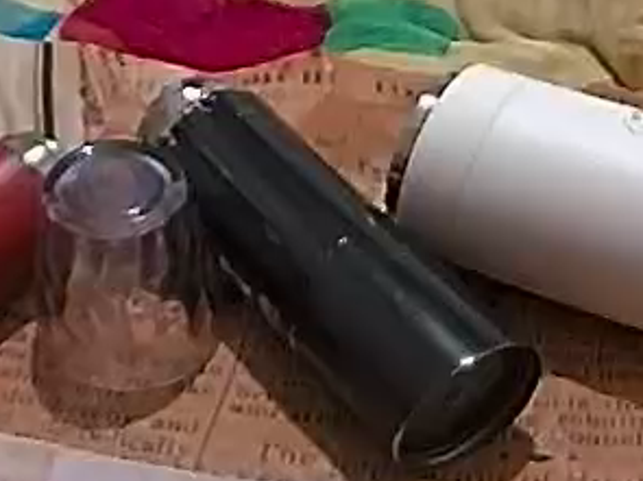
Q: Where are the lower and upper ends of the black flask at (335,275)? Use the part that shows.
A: (490,445) and (183,98)
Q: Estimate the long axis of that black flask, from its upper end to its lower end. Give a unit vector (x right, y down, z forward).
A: x=0.53, y=0.62, z=-0.58
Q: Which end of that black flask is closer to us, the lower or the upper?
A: lower
